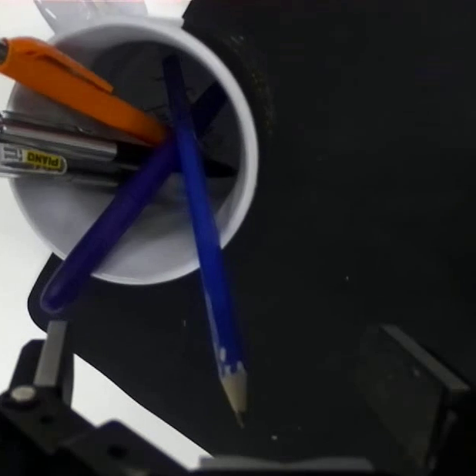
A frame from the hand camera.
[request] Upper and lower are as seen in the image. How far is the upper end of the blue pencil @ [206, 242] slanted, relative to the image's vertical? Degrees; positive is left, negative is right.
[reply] 11
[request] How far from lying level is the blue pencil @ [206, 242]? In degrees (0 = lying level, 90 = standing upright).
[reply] 52°
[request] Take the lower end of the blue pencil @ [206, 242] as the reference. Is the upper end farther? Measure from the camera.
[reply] Yes
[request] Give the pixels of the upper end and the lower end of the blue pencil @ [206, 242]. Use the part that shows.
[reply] [170, 55] and [242, 425]
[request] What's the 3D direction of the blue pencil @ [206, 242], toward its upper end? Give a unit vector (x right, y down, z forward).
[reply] [-0.19, -0.78, 0.60]
